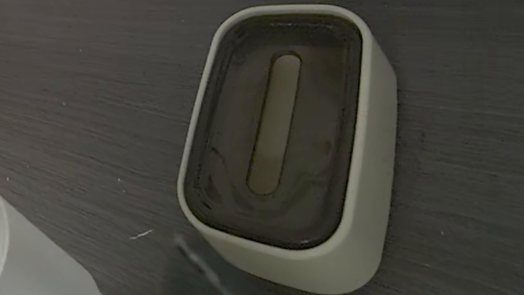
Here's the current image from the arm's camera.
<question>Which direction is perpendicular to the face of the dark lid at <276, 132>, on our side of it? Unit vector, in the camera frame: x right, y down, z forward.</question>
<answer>x=-0.31, y=-0.45, z=-0.83</answer>
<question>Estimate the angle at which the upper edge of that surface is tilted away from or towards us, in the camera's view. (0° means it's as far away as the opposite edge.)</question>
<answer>away by 29 deg</answer>
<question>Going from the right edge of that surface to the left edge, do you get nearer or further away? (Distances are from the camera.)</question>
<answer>further away</answer>
